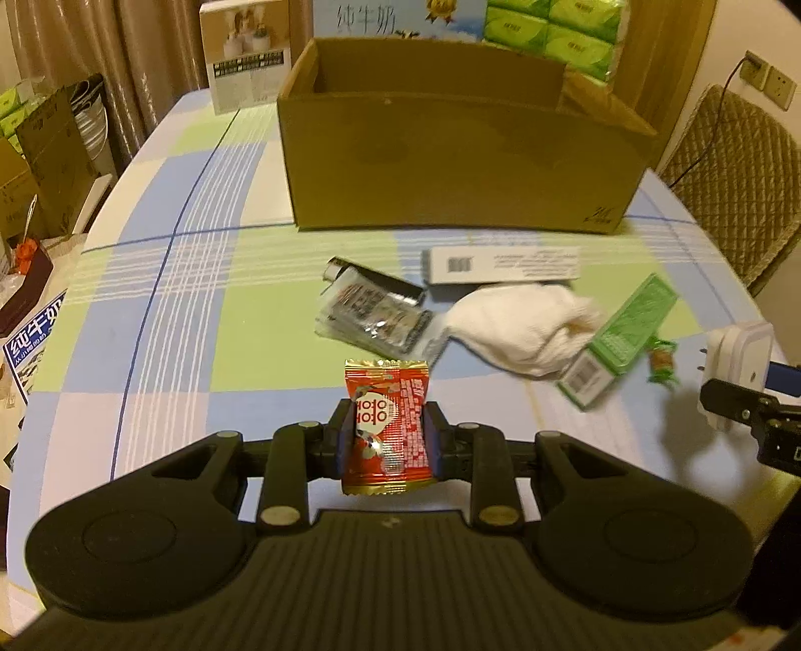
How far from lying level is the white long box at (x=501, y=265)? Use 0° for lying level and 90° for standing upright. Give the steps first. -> Ends: right (x=579, y=265); left (x=422, y=266)
Axis, left to right (right, down, forward): x=0.99, y=-0.05, z=0.11
Up: x=0.07, y=-0.57, z=-0.82
Result: 0 deg
